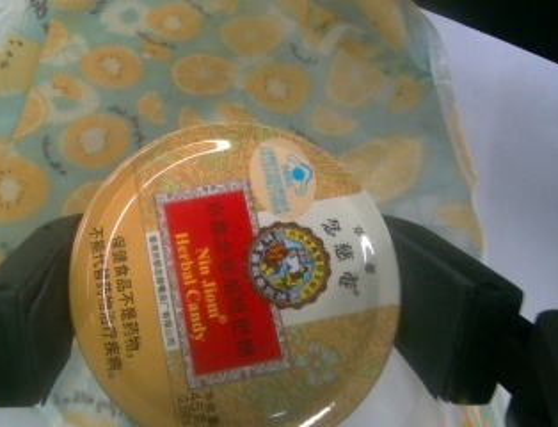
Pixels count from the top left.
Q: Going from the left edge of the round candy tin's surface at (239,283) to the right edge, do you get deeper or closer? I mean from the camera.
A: Deeper.
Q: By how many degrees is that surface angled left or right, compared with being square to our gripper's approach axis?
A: 2° right.
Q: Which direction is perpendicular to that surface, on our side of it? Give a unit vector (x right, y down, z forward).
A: x=0.26, y=-0.19, z=-0.95
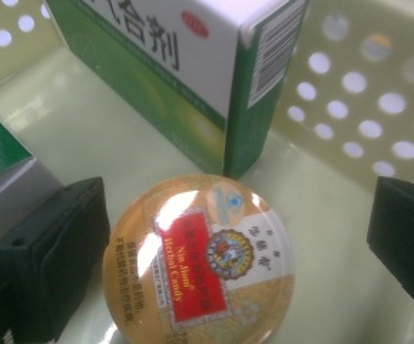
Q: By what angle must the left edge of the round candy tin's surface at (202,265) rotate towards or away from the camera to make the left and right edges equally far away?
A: 0°.
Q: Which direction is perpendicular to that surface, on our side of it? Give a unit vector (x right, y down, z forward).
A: x=0.02, y=-0.42, z=-0.91
